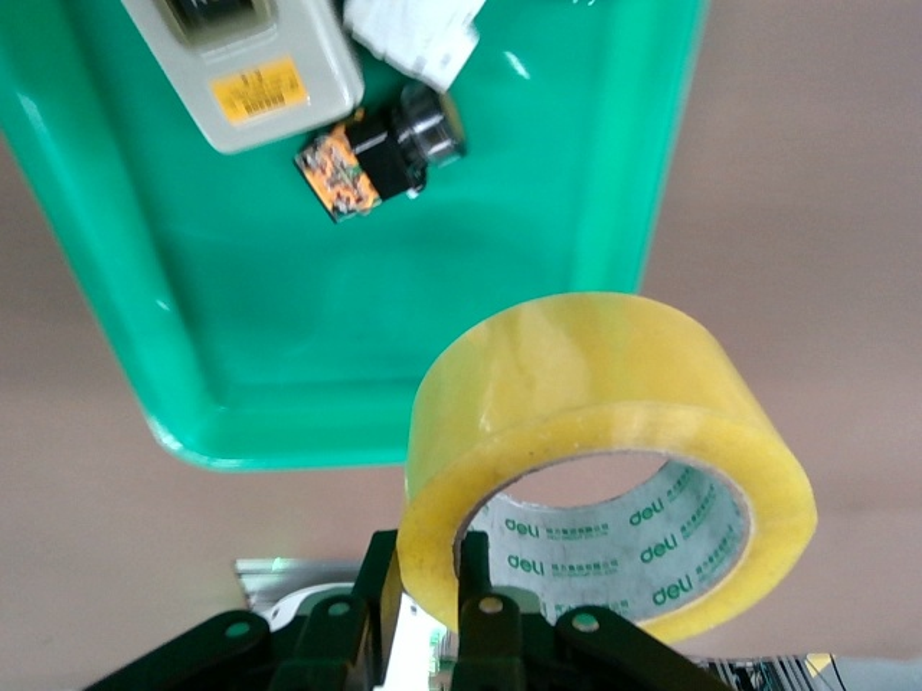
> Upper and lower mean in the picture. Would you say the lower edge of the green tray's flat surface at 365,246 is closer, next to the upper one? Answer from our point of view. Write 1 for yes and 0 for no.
0
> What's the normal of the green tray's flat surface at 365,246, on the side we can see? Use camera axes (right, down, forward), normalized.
(0.06, 0.63, -0.77)
